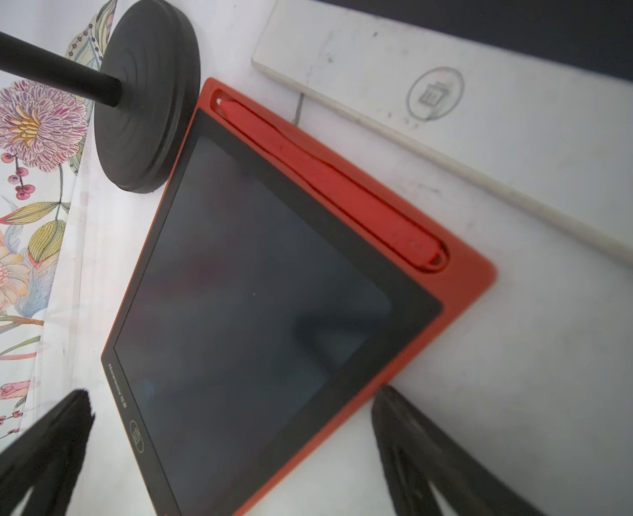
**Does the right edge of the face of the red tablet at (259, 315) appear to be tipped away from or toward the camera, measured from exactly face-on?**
Toward the camera

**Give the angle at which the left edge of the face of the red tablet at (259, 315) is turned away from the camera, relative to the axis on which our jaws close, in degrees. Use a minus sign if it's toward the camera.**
44

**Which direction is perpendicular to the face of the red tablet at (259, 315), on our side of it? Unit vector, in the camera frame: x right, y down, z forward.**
x=-0.47, y=0.02, z=-0.88

